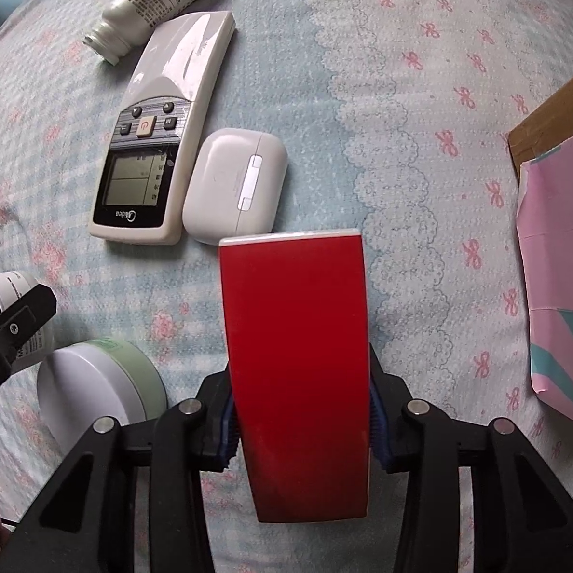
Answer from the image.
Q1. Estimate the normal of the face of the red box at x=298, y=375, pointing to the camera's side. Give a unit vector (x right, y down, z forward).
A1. (-0.06, 0.03, -1.00)

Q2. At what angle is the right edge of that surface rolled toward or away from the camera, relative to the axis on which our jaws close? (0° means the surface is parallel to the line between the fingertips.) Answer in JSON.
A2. {"direction": "none", "degrees": 0}

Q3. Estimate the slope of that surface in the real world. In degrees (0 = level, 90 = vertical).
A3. 2 degrees

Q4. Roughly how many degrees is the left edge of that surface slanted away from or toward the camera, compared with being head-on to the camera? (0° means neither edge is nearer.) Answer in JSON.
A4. {"direction": "away", "degrees": 1}

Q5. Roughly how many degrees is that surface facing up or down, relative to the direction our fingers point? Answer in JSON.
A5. {"direction": "up", "degrees": 15}

